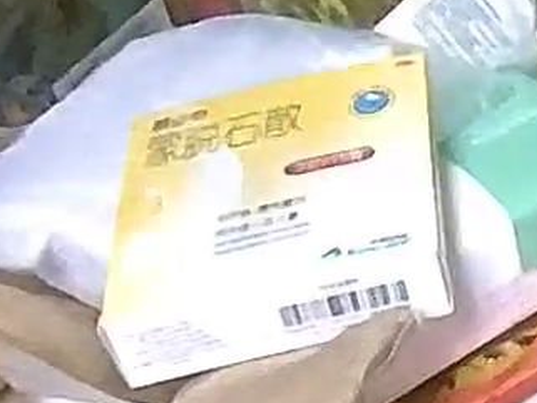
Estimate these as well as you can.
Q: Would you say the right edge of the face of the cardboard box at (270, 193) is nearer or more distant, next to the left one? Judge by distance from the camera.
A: Nearer.
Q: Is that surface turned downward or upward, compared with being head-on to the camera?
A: Up.
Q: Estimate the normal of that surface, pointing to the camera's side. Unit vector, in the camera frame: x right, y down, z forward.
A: x=-0.27, y=-0.73, z=-0.63
